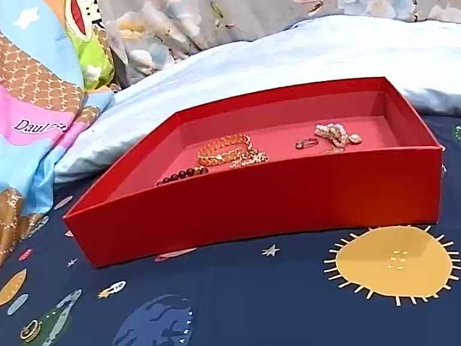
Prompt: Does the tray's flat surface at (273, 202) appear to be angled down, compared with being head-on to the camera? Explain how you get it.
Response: Normal (right, down, forward): x=-0.20, y=0.44, z=-0.87
Result: Yep

